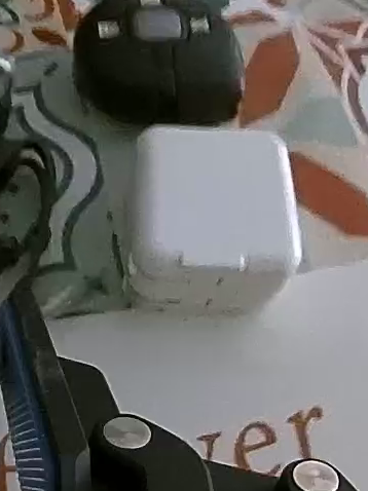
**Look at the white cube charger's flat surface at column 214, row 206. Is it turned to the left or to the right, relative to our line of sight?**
Right.

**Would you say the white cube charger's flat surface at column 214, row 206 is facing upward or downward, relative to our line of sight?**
Up.

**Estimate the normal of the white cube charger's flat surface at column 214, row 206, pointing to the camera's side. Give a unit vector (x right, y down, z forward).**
[0.19, -0.45, -0.87]

